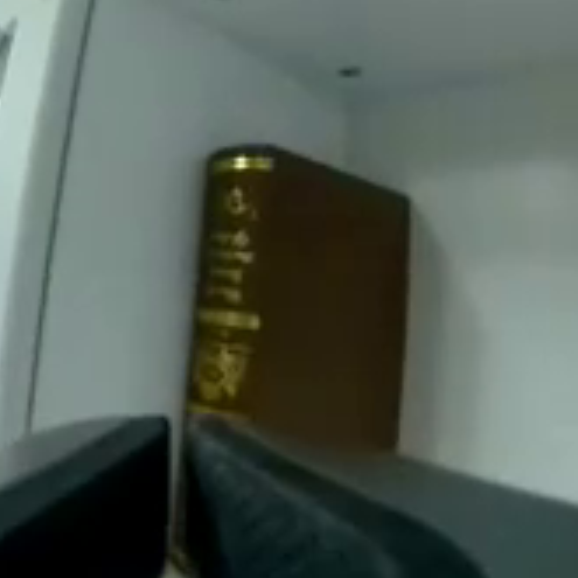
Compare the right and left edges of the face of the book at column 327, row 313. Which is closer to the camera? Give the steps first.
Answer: Normal (right, down, forward): [0.76, 0.04, -0.65]
Result: Left.
